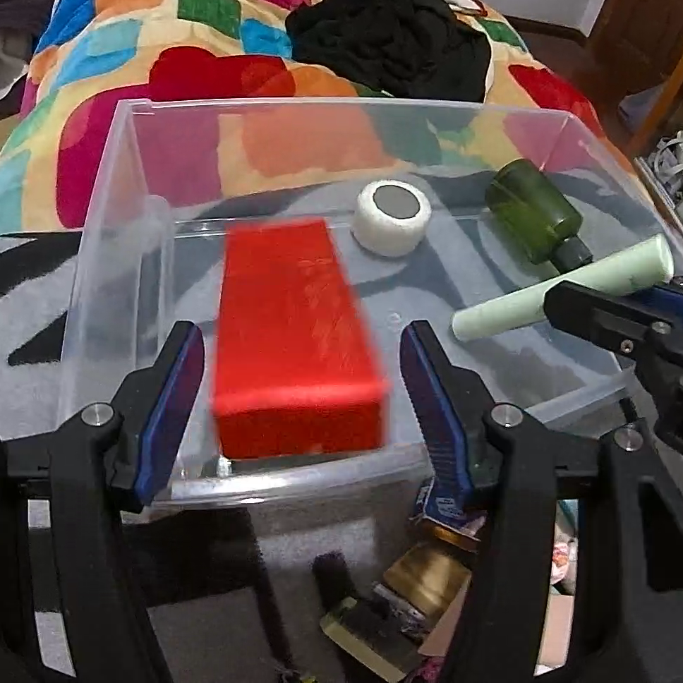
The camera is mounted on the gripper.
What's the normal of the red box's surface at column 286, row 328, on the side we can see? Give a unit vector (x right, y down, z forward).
(0.04, -0.67, -0.74)

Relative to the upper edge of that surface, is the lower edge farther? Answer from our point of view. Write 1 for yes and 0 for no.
0

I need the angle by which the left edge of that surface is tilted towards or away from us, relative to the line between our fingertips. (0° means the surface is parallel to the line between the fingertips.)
Away by 2°

